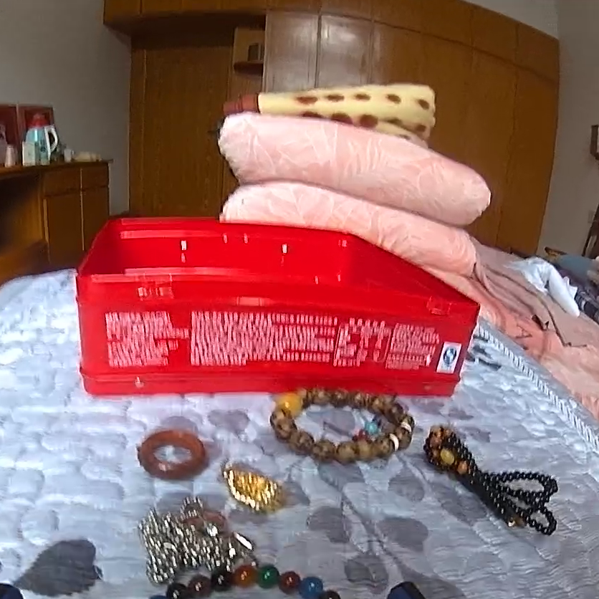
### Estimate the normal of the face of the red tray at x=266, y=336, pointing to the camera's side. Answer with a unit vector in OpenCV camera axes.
[0.29, 0.31, -0.90]

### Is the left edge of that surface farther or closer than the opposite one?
Closer.

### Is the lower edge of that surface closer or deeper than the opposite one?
Deeper.

